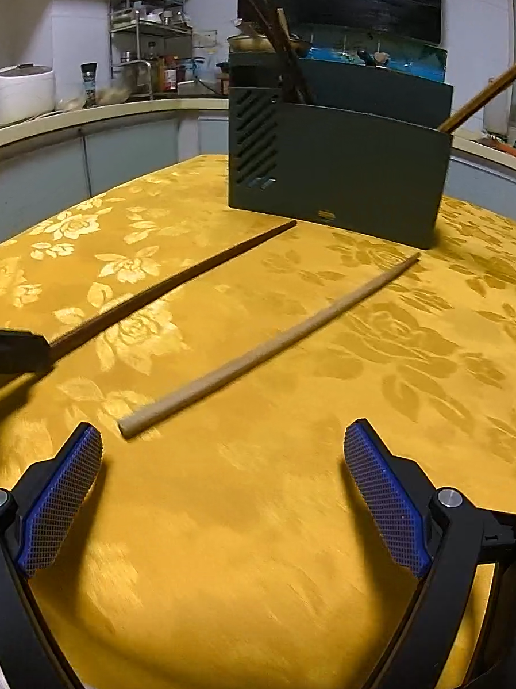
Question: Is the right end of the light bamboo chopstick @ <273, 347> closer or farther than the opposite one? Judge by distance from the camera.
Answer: Farther

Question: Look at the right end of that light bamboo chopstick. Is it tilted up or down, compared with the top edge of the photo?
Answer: Up

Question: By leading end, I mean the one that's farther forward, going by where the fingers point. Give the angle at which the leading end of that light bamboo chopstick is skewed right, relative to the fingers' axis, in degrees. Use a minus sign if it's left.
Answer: 53

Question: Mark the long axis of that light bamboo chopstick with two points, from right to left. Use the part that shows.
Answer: <420, 256> and <121, 433>

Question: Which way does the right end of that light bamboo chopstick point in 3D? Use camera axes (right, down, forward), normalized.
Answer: (0.72, -0.41, 0.56)

